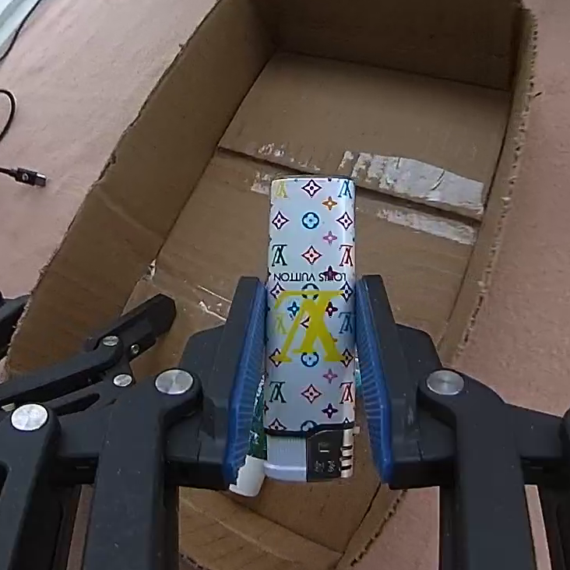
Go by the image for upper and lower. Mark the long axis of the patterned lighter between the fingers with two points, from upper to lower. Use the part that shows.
x=314, y=178 and x=308, y=481
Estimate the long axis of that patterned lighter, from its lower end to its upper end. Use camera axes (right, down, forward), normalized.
x=0.03, y=-0.99, z=0.10
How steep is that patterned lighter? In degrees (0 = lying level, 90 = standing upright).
11 degrees
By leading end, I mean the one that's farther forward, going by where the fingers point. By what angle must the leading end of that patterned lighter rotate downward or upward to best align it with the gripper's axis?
turn it down by 55 degrees
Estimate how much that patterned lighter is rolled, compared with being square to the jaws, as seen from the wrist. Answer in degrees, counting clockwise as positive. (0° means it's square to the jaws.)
1
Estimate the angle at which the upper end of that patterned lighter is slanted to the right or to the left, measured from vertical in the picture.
right by 1 degree
